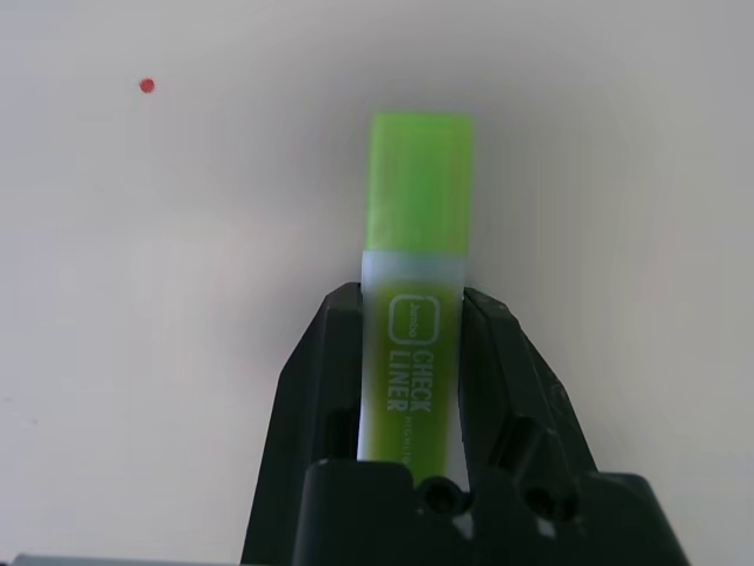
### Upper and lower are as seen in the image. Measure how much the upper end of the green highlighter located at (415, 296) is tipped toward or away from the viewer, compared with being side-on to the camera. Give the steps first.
Ends: upper (431, 113); lower (398, 481)
Axis, lower to upper (right, down, forward): (0.08, -1.00, -0.05)
Result: Toward by 5°.

